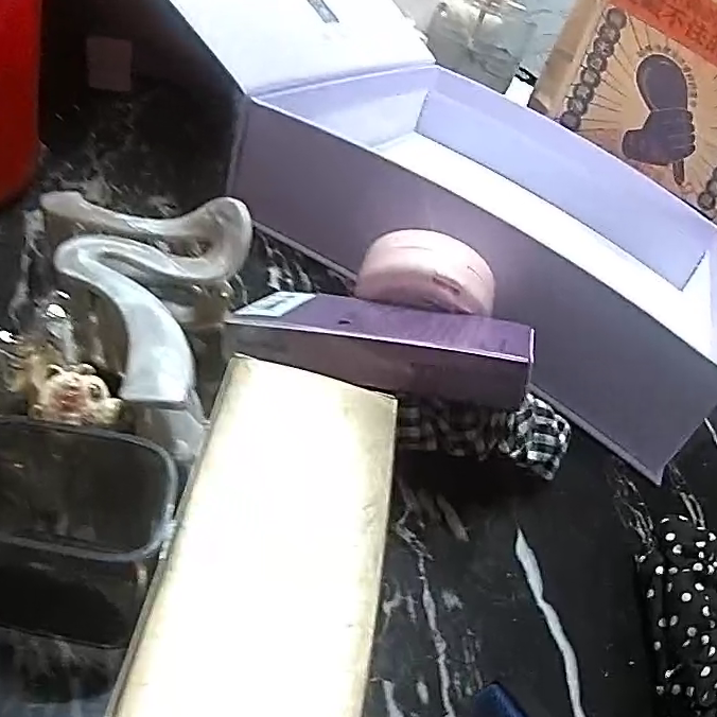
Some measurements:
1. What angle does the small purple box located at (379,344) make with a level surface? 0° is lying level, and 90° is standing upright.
19 deg.
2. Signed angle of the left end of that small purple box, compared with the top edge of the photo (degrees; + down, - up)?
-11
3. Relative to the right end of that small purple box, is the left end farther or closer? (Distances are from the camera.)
Farther.
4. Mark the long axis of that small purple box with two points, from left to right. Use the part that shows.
(227,319) and (530,376)
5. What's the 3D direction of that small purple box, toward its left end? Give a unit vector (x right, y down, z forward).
x=-0.94, y=-0.17, z=0.28
